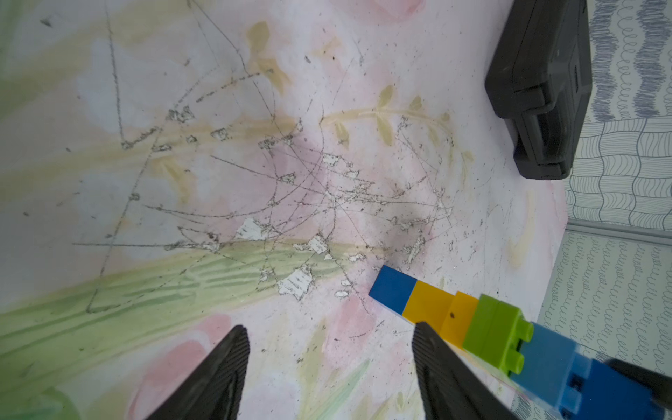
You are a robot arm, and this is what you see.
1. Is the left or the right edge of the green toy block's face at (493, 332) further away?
Left
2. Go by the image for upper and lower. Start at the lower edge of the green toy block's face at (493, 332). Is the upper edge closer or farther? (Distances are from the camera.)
Farther
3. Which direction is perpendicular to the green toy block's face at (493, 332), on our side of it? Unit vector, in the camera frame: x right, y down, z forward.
x=-0.69, y=-0.54, z=-0.49
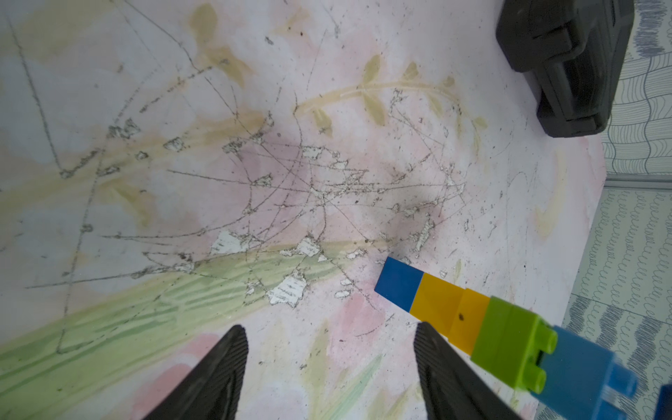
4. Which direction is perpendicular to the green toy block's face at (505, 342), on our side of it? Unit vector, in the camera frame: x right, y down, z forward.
x=-0.78, y=-0.42, z=-0.47
